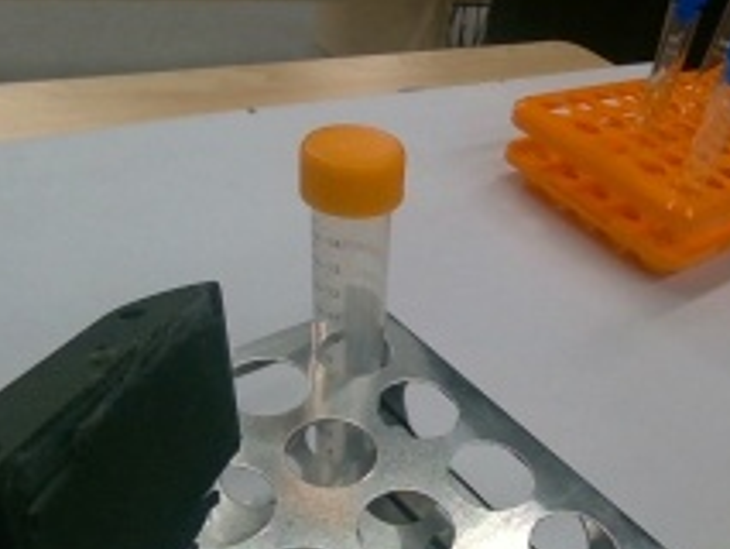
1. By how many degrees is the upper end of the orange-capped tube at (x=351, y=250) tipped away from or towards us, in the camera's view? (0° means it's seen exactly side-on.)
33° towards.
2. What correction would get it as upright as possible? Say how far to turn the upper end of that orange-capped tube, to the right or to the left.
Turn it 4° right.
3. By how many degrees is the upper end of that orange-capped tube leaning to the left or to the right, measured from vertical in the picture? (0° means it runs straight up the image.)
3° right.
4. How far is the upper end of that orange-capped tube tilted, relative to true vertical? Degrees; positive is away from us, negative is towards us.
2
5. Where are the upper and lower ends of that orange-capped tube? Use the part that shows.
(x=358, y=126) and (x=344, y=372)
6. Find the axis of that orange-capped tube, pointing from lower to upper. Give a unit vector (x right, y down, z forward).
x=0.06, y=-0.82, z=-0.56
